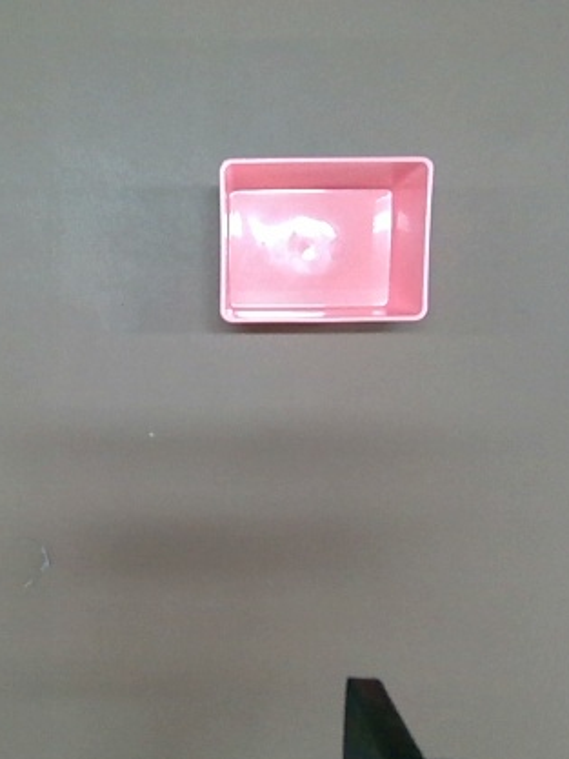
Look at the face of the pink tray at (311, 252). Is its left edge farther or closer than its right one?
Closer.
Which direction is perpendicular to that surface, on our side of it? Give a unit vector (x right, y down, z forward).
x=0.13, y=0.11, z=-0.98
